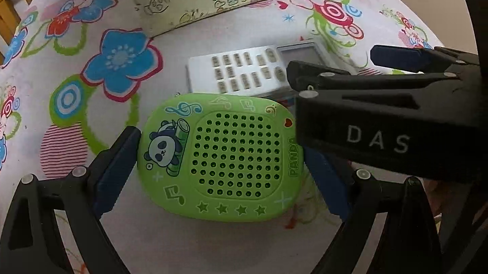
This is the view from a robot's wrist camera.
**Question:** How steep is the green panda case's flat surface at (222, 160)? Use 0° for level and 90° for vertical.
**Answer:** 13 degrees.

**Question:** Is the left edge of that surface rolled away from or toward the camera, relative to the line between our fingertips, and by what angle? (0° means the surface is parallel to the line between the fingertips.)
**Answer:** Toward the camera by 1 degree.

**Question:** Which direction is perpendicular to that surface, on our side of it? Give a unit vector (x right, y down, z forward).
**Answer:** x=0.15, y=-0.11, z=-0.98

